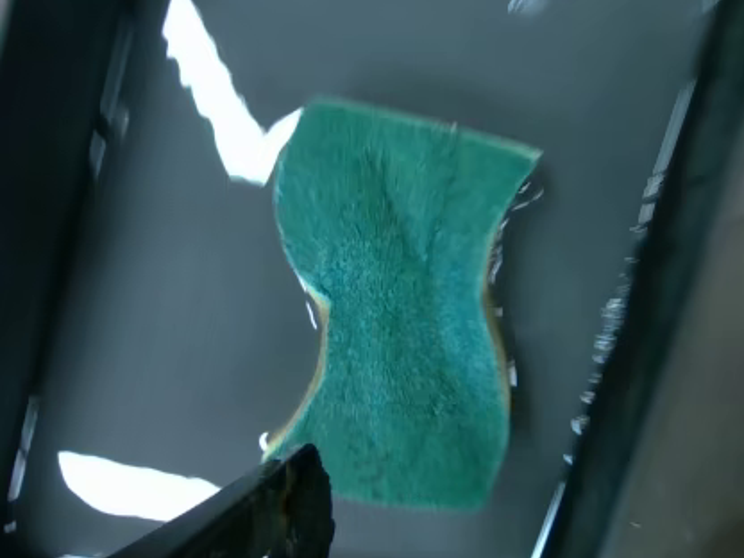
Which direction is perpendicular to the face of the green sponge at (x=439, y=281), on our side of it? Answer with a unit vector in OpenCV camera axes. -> (0.01, 0.10, -0.99)
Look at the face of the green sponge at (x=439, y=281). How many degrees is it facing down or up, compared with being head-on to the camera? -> down by 6 degrees
